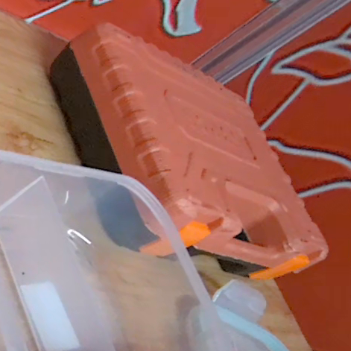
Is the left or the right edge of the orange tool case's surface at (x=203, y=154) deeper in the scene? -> right
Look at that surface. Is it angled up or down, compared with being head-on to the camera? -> up
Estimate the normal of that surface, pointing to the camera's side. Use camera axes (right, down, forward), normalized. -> (0.81, -0.49, -0.31)
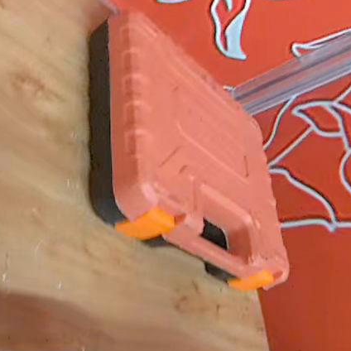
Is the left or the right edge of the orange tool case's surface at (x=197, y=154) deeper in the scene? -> right
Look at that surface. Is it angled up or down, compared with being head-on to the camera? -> up
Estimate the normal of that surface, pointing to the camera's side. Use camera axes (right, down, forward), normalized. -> (0.82, -0.32, -0.47)
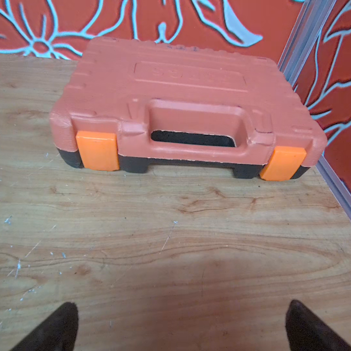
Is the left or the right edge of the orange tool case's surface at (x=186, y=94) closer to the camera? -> left
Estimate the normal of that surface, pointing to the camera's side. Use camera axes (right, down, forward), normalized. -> (0.10, -0.67, -0.73)
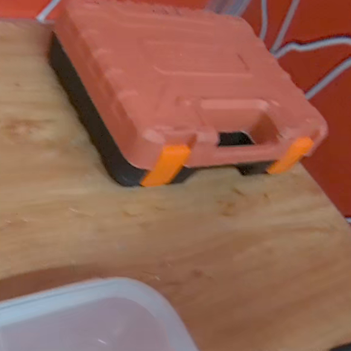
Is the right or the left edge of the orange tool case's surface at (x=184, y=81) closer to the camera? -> left
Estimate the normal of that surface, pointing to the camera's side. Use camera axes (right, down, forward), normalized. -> (0.53, -0.67, -0.52)
